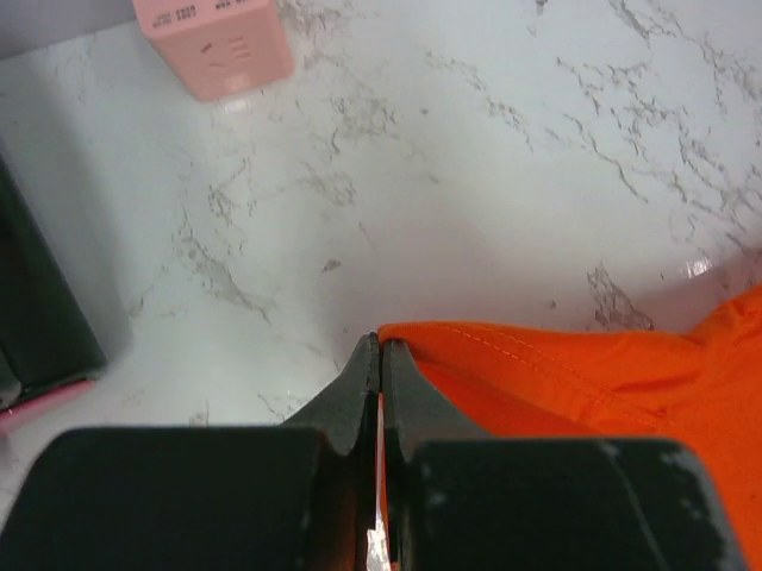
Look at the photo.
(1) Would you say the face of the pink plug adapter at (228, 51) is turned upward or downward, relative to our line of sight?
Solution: Downward
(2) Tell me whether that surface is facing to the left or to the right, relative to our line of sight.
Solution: To the right
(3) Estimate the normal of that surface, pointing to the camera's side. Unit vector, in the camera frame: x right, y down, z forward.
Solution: (0.33, 0.94, -0.10)
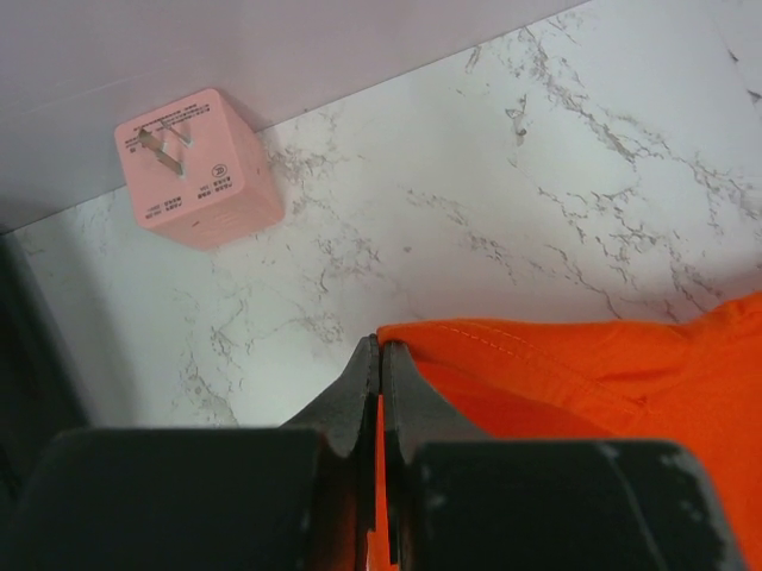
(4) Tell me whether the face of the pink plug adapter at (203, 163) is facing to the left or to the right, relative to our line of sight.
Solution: To the left
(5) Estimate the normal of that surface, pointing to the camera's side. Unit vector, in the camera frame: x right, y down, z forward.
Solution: (-0.09, -0.08, -0.99)
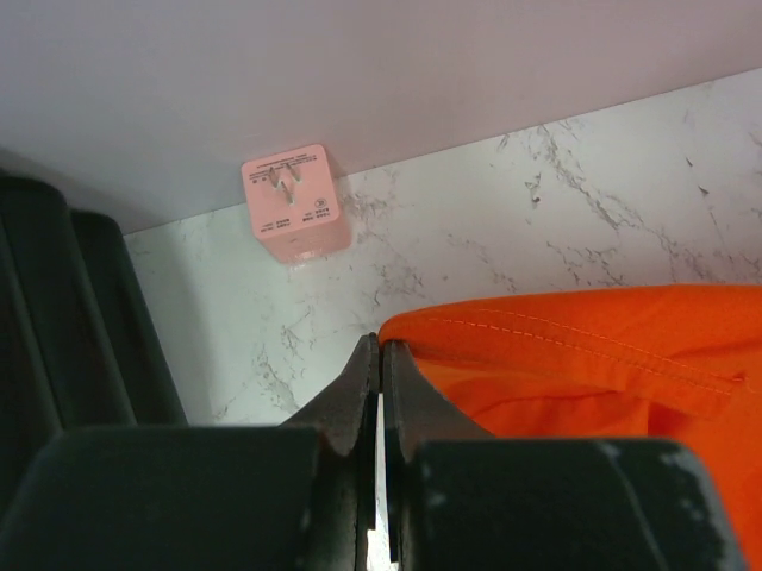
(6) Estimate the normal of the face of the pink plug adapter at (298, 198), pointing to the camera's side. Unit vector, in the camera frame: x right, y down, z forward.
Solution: (-0.03, -0.21, -0.98)
